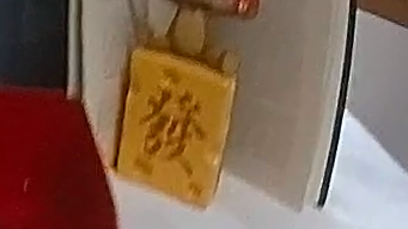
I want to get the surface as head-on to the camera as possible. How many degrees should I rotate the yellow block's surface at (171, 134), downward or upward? Turn it upward by 12 deg.
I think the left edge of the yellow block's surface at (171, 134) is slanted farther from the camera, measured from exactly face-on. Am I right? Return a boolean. True
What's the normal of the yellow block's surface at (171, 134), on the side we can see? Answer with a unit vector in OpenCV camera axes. (-0.17, 0.17, -0.97)
